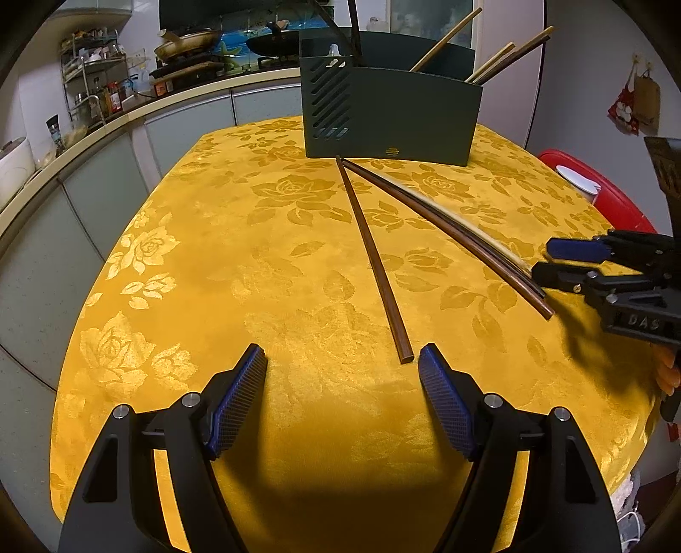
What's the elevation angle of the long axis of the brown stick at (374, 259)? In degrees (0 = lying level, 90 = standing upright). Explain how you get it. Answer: Ends: lower (408, 362); upper (336, 157)
Axis, upper to lower (right, down, forward): x=0.14, y=0.72, z=-0.68
Up: x=-0.01, y=-0.68, z=-0.73
Result: 0°.
